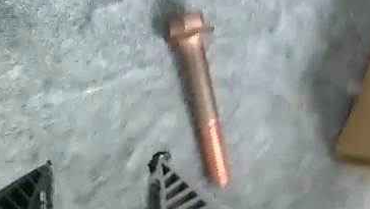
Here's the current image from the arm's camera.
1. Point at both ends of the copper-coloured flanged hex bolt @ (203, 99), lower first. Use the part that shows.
(222, 186) and (185, 14)
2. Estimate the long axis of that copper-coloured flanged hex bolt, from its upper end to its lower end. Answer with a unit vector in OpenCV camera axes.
[0.21, 0.96, 0.17]
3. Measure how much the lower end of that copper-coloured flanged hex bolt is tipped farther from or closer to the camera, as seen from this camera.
Farther by 10°
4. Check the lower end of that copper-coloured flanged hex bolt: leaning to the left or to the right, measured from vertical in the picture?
Right
